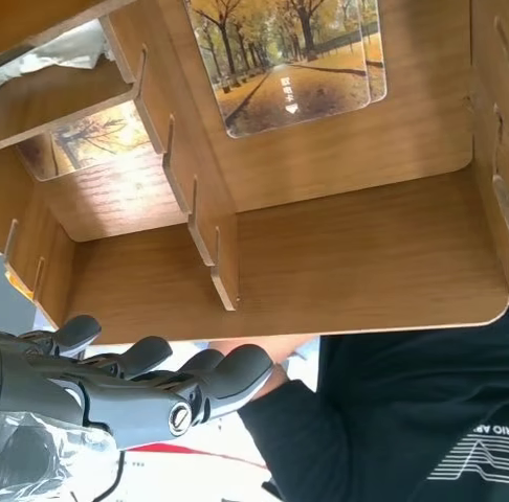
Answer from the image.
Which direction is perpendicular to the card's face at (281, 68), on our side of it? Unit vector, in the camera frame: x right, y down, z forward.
[-0.11, 0.67, -0.73]
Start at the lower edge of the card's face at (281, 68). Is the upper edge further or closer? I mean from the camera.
closer
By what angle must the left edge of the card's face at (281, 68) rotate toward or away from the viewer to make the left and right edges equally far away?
turn it toward the viewer by 3 degrees
